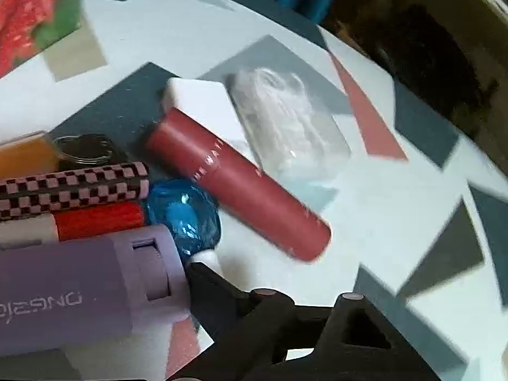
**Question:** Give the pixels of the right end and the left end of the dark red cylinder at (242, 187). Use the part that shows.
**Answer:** (321, 253) and (158, 123)

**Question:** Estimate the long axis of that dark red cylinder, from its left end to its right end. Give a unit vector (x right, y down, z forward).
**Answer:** x=0.75, y=0.58, z=0.32

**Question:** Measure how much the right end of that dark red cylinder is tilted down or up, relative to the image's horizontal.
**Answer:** down by 39°

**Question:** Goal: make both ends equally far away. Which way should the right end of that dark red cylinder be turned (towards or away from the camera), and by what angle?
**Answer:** turn it towards the camera by 18°

